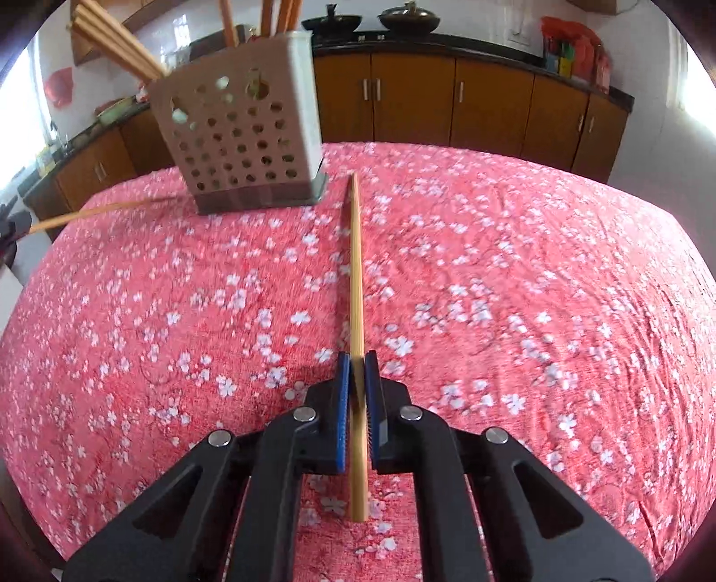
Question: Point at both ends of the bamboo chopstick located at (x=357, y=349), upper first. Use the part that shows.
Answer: (x=354, y=173) and (x=359, y=521)

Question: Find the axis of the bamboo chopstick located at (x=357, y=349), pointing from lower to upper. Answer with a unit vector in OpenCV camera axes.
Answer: (-0.01, -0.77, 0.64)

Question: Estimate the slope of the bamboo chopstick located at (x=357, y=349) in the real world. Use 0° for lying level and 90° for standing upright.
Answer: 1 degree

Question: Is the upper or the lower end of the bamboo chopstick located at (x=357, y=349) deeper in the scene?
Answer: upper

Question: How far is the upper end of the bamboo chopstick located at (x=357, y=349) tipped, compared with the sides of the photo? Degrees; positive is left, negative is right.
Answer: 1

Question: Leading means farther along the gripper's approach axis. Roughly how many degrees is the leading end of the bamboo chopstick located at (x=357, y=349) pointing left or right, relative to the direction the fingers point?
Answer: left by 1 degree

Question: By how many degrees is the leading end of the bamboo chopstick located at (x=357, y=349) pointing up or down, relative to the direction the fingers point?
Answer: up by 35 degrees

